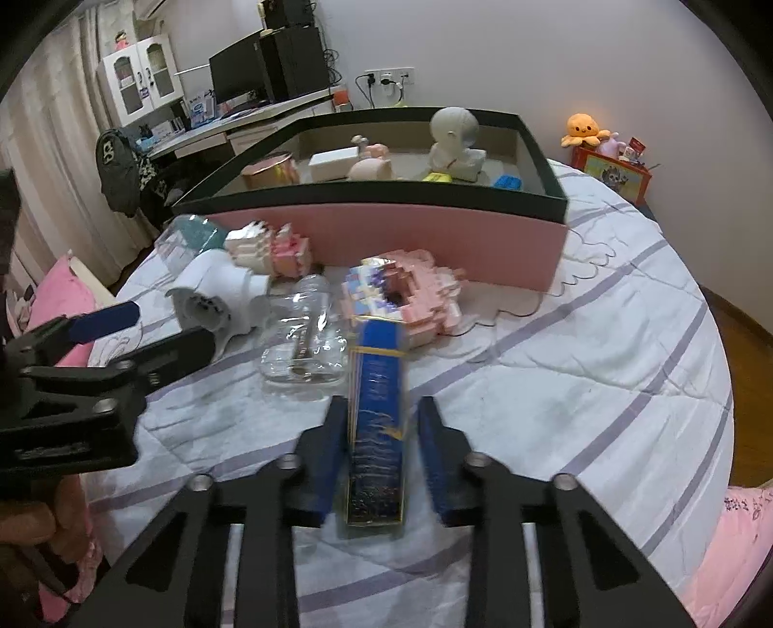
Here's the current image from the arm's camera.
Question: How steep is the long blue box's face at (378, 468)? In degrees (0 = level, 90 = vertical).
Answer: 21°

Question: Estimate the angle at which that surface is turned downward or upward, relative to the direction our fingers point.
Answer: up by 38°

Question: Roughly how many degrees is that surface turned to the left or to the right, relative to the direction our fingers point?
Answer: right by 11°

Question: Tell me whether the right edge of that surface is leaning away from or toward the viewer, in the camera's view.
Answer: away

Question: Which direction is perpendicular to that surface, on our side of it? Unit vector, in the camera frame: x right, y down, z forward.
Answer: x=0.18, y=-0.45, z=-0.88

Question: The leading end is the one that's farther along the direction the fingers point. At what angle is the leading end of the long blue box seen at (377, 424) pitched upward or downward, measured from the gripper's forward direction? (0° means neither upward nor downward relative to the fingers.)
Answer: up by 48°

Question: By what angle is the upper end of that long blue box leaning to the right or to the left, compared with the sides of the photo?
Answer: right by 1°

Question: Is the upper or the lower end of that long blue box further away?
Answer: upper

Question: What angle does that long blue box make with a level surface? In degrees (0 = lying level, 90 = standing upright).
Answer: 10°

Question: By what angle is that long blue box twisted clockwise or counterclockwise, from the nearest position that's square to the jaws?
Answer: CW by 1°

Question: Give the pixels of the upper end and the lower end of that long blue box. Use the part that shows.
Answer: (379, 316) and (374, 530)

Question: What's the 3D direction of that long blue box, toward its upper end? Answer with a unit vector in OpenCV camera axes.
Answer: x=0.01, y=-0.87, z=0.50

